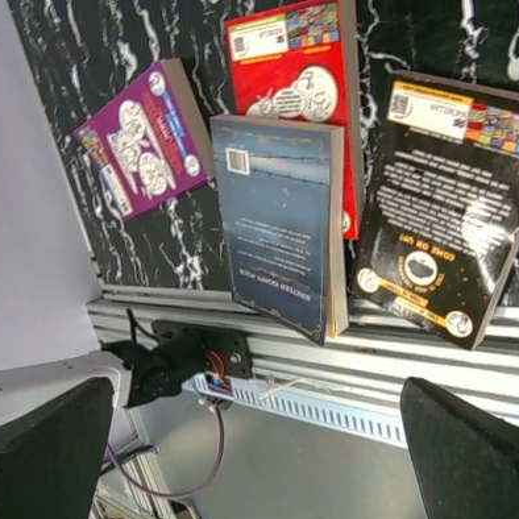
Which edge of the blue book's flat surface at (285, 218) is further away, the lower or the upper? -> Lower
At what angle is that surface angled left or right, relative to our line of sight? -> Left by 42 degrees
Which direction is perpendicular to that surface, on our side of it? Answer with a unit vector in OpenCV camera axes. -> [-0.67, 0.37, -0.64]
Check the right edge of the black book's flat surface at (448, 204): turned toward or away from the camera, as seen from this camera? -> Toward
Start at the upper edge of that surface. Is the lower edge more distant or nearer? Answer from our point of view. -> More distant
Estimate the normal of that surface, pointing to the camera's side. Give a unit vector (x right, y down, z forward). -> [-0.68, 0.31, -0.66]
